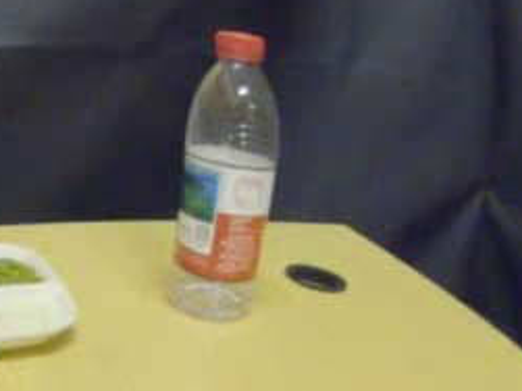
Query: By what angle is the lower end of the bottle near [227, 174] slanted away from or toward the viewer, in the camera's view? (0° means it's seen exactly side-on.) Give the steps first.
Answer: Ends: lower [203, 318]; upper [238, 32]
Axis, upper to lower (right, down, forward): (-0.18, 0.98, 0.12)
Result: 6° away
